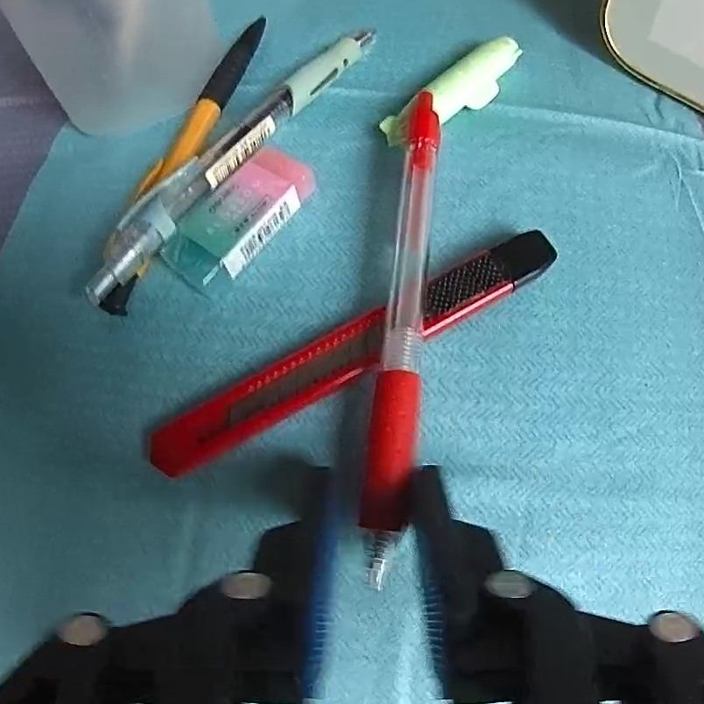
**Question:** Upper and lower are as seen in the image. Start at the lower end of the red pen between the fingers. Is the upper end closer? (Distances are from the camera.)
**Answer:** no

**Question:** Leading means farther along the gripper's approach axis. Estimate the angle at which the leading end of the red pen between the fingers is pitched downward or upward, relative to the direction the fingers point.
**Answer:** 54° up

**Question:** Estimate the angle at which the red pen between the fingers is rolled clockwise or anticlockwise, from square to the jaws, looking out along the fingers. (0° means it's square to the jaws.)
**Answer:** 8° clockwise

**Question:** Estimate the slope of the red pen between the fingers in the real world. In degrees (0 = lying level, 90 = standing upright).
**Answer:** 0°

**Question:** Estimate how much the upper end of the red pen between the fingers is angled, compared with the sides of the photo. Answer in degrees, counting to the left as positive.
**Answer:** -6

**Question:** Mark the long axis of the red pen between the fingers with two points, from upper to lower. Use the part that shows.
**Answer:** (427, 90) and (373, 586)

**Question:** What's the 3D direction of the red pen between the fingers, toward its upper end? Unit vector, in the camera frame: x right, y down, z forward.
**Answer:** (0.13, -0.93, 0.34)

